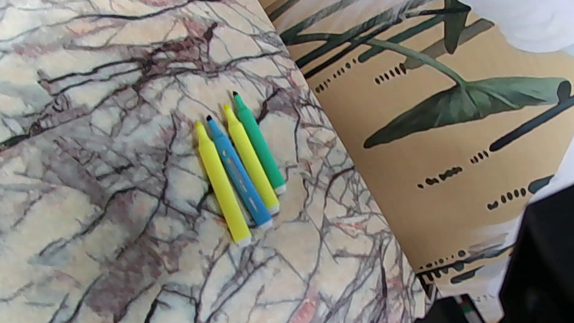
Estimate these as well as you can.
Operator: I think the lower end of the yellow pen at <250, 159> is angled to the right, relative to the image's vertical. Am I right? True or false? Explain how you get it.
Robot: Ends: lower <277, 213>; upper <225, 105>
Result: True
